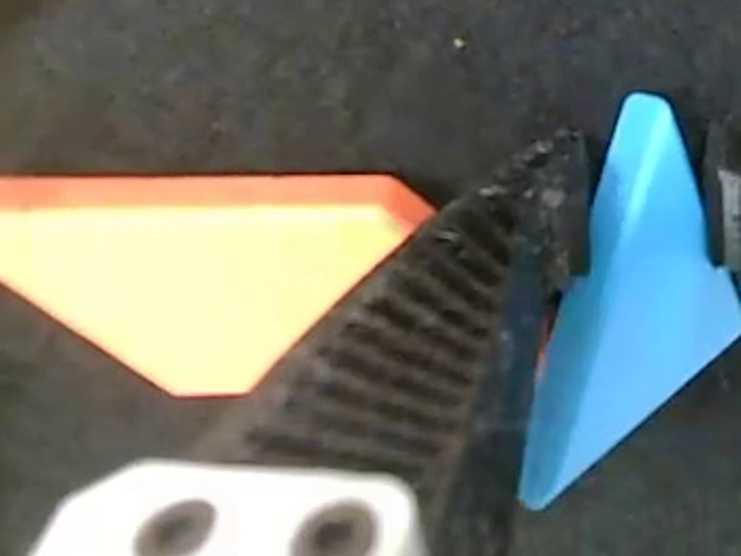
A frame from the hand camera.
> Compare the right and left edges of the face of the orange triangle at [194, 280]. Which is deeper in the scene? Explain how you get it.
Normal (right, down, forward): (-0.13, 0.61, -0.78)
Result: Left
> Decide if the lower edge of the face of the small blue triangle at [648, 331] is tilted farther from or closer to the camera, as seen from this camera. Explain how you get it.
Normal (right, down, forward): (0.06, 0.56, -0.83)
Result: Farther
